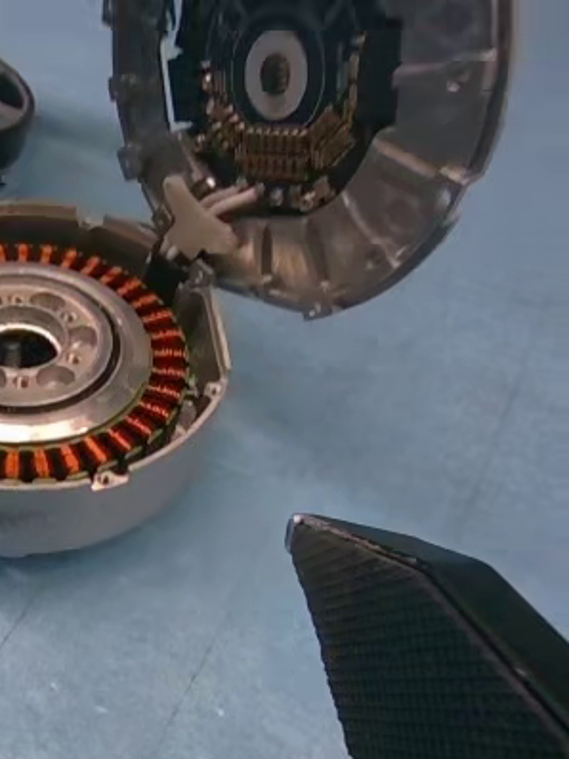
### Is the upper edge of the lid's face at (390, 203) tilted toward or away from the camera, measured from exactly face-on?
Toward.

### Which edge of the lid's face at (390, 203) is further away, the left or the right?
Left.

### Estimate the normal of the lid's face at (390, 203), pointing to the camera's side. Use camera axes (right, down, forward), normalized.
x=-0.75, y=0.23, z=-0.62

